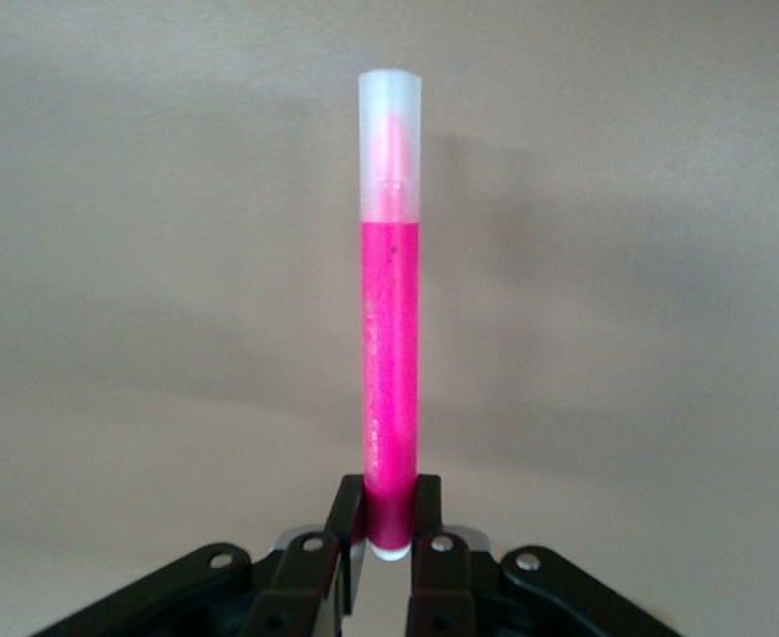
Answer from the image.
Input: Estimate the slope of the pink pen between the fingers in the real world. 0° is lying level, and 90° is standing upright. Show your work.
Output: Ends: lower <389, 559>; upper <387, 69>
Axis, upper to lower (right, down, forward): x=0.00, y=0.97, z=0.23
Up: x=-0.08, y=0.33, z=-0.94
Result: 6 degrees
